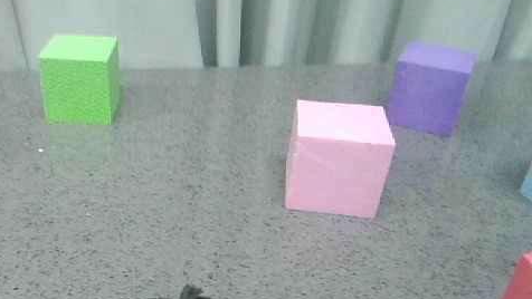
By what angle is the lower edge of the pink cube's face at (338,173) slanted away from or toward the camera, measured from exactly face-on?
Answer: Away from the camera by 30 deg
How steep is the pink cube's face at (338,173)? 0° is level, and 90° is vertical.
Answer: 90 deg
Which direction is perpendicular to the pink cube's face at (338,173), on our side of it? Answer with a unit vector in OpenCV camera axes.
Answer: (-0.07, 0.47, -0.88)
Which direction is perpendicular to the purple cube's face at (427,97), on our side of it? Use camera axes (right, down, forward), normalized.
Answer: (-0.37, 0.41, -0.83)
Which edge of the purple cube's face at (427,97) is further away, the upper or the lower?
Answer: The lower edge
